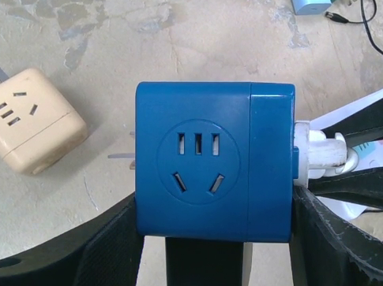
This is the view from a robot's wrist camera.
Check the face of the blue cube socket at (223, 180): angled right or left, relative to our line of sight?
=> left
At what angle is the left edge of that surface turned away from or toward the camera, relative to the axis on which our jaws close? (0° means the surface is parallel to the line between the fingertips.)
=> away from the camera by 6 deg
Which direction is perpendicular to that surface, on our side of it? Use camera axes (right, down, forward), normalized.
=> [-0.23, 0.04, -0.97]
